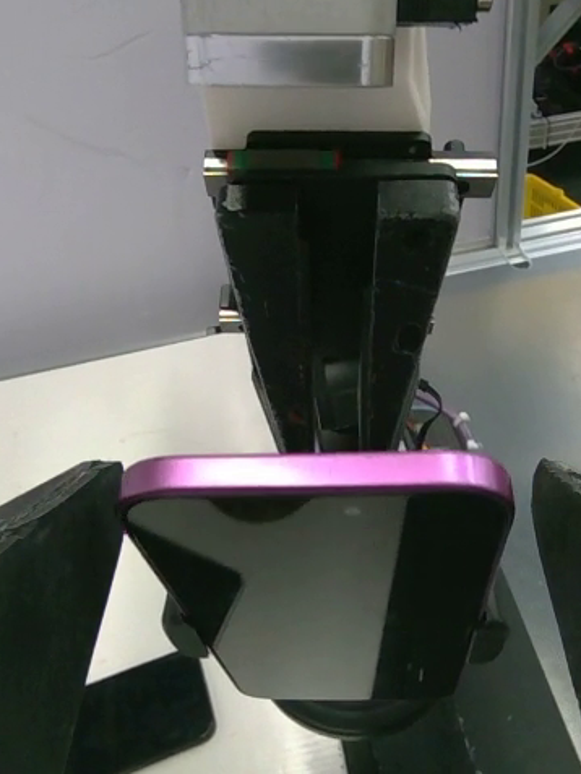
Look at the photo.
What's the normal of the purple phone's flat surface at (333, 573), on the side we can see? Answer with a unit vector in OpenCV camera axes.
[-0.06, 0.76, -0.65]

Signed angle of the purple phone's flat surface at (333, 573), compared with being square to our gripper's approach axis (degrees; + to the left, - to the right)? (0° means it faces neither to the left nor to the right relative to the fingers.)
1

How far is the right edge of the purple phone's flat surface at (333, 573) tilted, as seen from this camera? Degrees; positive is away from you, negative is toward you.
-3

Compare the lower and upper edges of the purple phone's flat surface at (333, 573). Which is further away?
Lower

